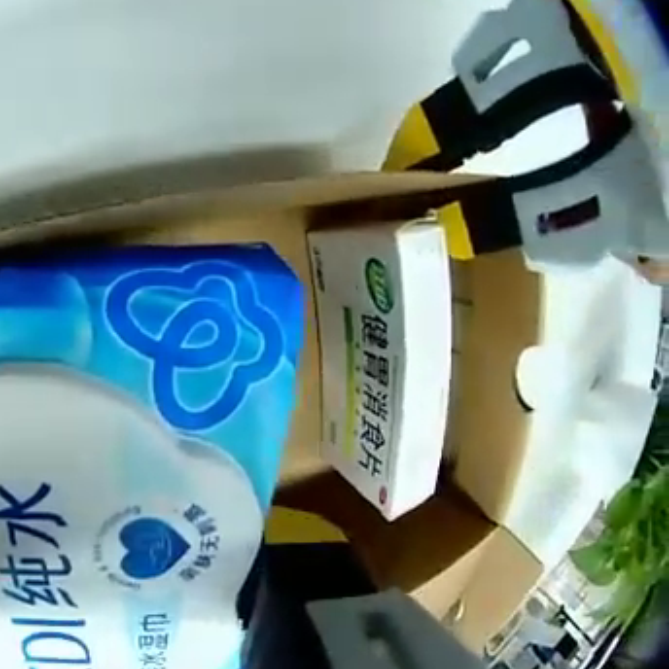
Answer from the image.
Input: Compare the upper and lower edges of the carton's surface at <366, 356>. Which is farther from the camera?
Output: The lower edge.
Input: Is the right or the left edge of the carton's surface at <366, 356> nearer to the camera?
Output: The right edge.
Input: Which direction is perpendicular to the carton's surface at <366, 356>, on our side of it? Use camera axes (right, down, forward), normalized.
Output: (-0.81, 0.22, -0.54)
